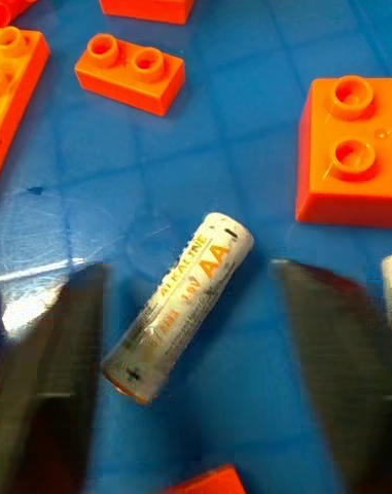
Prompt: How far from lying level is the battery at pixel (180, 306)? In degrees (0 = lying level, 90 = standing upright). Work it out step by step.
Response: Ends: lower (122, 392); upper (237, 222)
Axis, upper to lower (right, down, forward): (-0.54, 0.80, -0.25)
Up: (0.00, -0.33, -0.94)
Result: 1°

